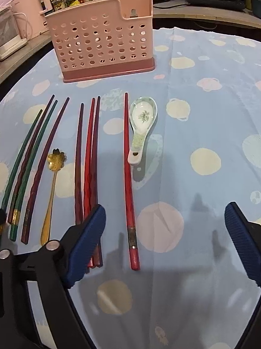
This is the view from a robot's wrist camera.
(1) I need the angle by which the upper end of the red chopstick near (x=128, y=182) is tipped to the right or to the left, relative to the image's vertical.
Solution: 3° left.
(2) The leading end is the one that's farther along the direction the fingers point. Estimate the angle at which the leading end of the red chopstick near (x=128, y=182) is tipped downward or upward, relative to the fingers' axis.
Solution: 40° up.
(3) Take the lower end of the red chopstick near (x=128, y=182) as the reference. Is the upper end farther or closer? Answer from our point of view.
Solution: Farther.
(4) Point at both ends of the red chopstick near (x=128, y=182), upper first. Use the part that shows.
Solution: (x=126, y=92) and (x=135, y=270)
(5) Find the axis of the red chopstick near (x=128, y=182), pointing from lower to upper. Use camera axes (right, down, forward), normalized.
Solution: (-0.04, -0.85, 0.52)
